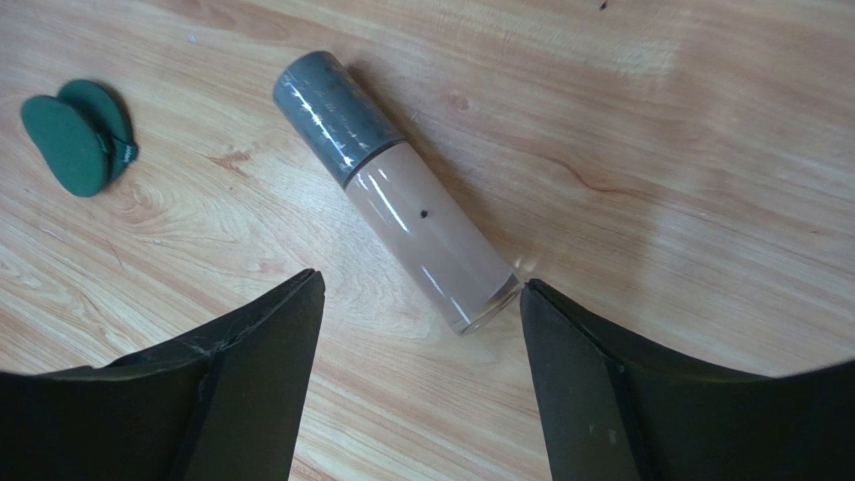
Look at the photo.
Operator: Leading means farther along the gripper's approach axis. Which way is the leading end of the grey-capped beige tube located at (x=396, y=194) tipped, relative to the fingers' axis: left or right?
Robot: left
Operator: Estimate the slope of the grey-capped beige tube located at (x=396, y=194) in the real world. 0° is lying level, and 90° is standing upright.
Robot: 1°
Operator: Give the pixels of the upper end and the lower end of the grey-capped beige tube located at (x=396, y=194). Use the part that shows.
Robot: (x=288, y=65) and (x=496, y=313)
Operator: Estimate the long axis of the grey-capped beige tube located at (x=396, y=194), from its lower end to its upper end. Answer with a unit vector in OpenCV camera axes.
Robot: (-0.64, -0.77, 0.05)
